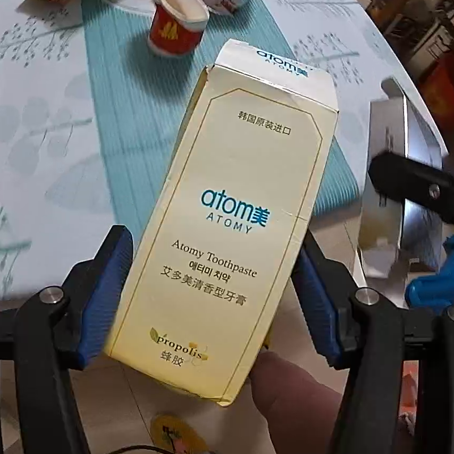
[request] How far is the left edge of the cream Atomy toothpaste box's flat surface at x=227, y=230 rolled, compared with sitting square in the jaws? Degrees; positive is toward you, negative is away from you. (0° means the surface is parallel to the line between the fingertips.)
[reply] -3
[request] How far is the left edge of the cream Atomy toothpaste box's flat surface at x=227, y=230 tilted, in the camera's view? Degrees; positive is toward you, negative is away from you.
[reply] 2
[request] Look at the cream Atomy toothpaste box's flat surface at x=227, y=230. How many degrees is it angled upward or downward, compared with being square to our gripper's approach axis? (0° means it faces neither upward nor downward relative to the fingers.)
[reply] Upward by 29°
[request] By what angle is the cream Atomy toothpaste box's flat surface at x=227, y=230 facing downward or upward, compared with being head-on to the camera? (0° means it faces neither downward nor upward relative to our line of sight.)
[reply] 0°
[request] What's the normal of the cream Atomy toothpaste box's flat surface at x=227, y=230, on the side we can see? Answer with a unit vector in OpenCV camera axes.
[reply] (0.03, 0.00, -1.00)
